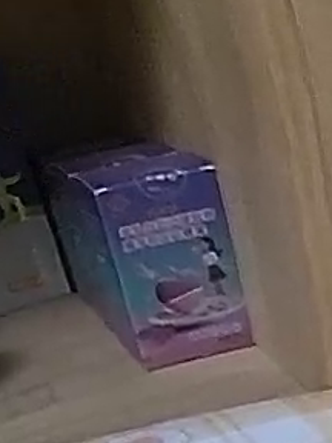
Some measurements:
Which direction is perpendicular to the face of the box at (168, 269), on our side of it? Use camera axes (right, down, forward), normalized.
x=0.25, y=0.17, z=-0.95
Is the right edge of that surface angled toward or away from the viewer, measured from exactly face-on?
away
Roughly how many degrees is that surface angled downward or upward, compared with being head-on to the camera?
down by 13 degrees
